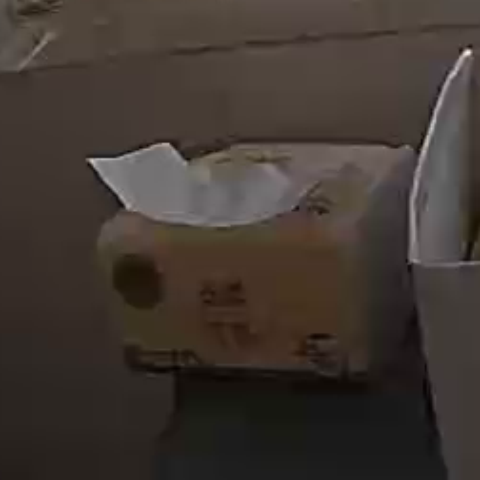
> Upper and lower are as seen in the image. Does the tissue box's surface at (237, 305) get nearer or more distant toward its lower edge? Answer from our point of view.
more distant
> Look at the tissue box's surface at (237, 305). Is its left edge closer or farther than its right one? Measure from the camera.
farther
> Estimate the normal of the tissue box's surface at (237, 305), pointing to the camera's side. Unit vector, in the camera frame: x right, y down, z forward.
x=-0.41, y=0.46, z=-0.79
